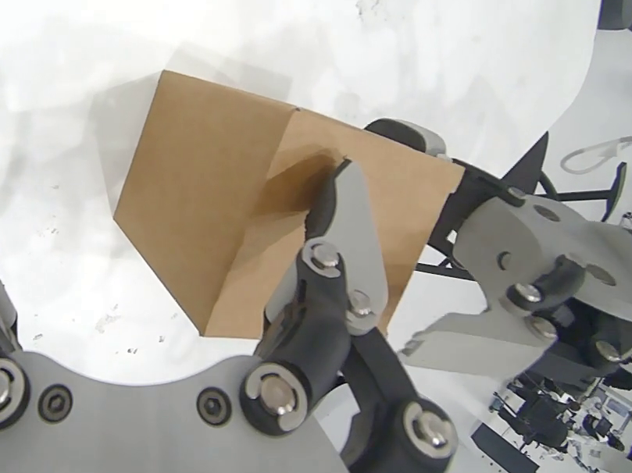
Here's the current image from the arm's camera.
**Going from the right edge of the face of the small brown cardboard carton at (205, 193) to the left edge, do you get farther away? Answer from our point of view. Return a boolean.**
true

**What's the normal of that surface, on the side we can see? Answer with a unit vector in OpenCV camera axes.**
(-0.56, -0.01, -0.83)

